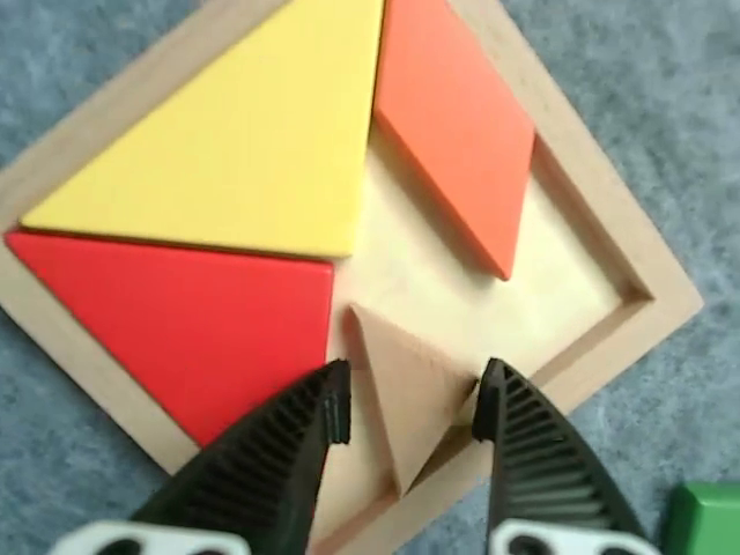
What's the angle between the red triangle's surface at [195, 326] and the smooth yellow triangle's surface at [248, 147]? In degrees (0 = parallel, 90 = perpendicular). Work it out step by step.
Normal (right, down, forward): (0.08, 0.17, -0.98)
Other normal: (0.08, 0.14, -0.99)
Result: 2 degrees
